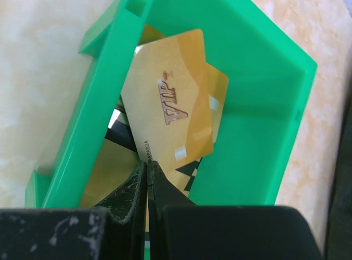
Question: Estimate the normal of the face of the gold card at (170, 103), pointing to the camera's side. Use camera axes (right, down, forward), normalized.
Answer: (0.42, 0.22, -0.88)

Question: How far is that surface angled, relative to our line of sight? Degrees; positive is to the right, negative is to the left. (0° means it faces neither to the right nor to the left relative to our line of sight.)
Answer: 24

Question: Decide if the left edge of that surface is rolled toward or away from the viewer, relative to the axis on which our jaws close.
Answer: toward the viewer

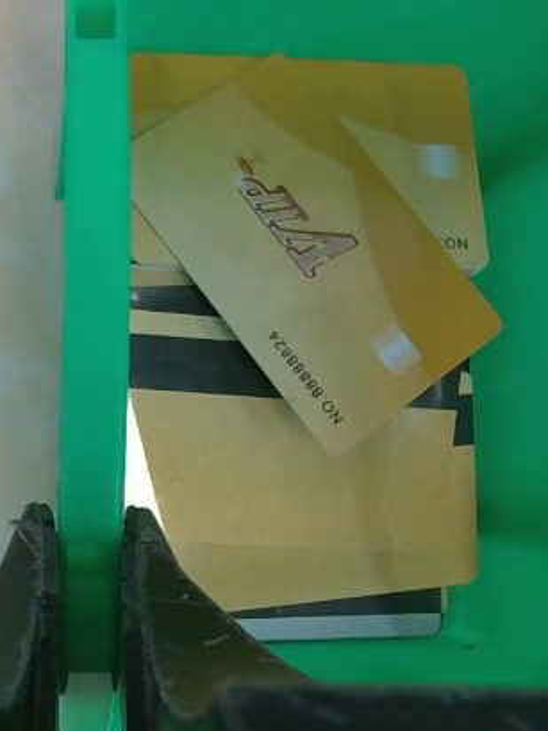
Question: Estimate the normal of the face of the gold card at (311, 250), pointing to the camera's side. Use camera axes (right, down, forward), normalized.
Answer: (0.33, -0.20, -0.92)

